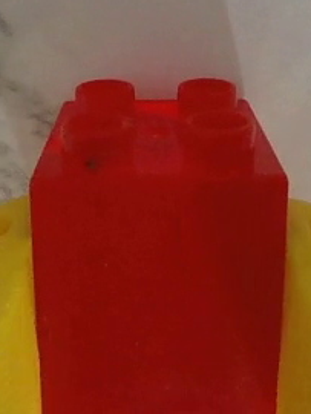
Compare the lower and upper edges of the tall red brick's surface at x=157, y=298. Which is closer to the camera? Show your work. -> Normal (right, down, forward): [0.04, 0.43, -0.90]
Result: upper
